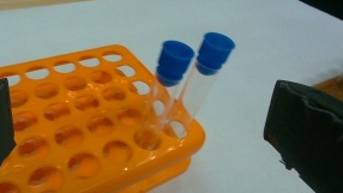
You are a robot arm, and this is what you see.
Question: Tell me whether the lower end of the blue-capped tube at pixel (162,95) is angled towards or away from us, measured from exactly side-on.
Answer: Away.

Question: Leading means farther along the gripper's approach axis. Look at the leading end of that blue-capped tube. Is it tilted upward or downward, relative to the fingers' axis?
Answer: Down.

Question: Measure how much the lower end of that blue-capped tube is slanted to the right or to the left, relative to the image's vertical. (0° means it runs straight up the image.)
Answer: 18 deg left.

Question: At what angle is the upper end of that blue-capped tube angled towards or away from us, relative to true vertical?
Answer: 2 deg towards.

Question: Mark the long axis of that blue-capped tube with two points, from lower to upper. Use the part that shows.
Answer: (144,148) and (179,41)

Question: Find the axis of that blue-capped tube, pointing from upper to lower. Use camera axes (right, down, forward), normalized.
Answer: (-0.25, 0.69, 0.68)

